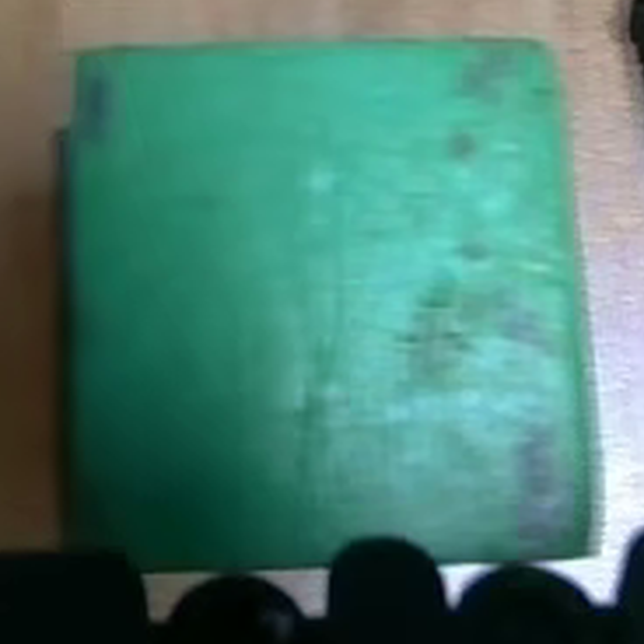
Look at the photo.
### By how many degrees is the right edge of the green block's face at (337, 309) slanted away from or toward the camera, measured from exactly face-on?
8 degrees away

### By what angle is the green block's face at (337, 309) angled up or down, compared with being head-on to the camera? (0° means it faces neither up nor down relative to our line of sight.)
3 degrees up

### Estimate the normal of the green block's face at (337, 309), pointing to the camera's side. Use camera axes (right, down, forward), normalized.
x=0.12, y=-0.05, z=-0.99

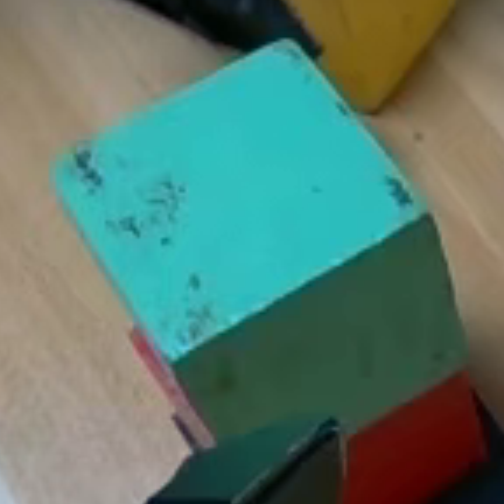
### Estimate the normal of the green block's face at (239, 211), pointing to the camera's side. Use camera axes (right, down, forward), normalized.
x=-0.23, y=-0.61, z=-0.76

